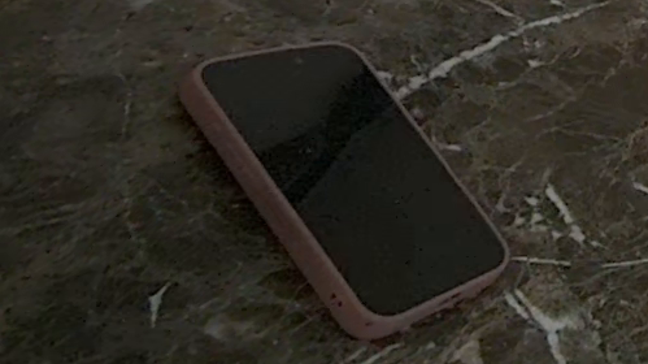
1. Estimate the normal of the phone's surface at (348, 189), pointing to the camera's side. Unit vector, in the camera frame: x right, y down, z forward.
(0.44, -0.65, -0.62)
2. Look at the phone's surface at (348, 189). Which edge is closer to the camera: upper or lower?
Lower
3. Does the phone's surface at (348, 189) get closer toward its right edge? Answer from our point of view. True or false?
False
